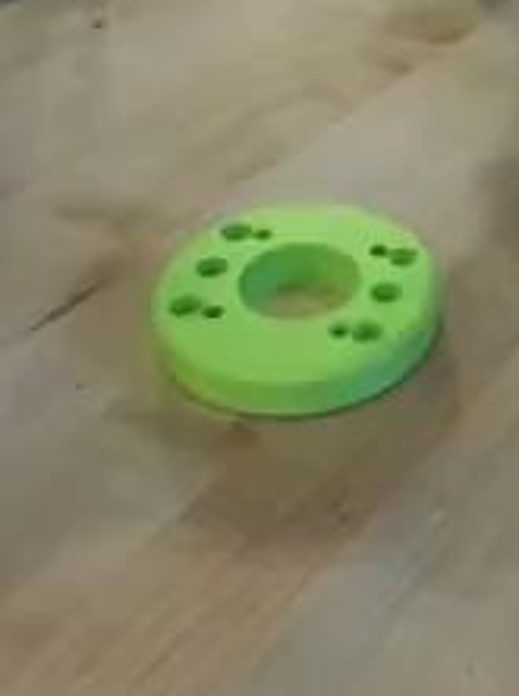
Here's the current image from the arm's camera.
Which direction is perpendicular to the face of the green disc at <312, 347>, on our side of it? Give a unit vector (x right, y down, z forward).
(-0.11, -0.71, -0.70)
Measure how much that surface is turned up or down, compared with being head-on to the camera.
up by 45°
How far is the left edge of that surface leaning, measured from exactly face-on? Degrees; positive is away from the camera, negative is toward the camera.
7
